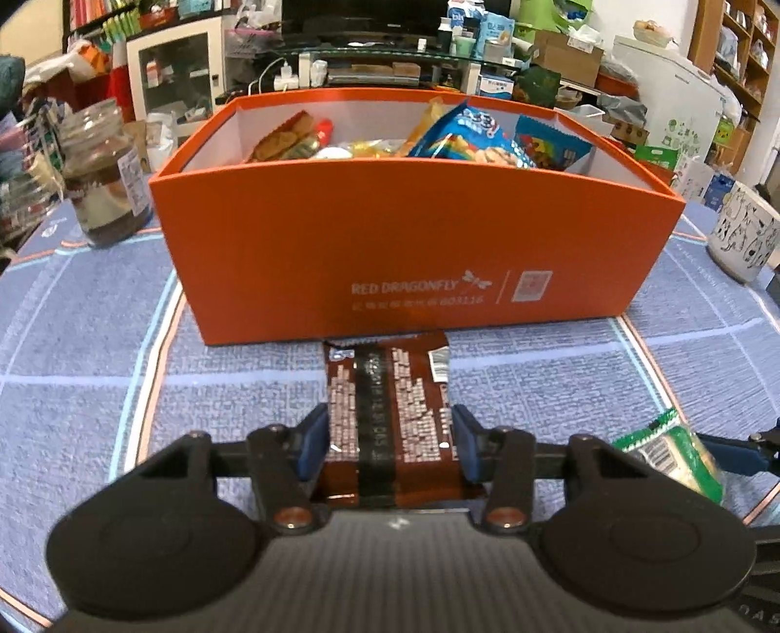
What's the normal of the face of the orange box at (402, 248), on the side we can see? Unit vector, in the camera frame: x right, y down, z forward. x=0.13, y=0.72, z=-0.68
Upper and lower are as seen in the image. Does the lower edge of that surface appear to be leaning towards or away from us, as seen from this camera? Away from us.
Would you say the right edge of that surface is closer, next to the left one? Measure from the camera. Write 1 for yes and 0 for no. 0
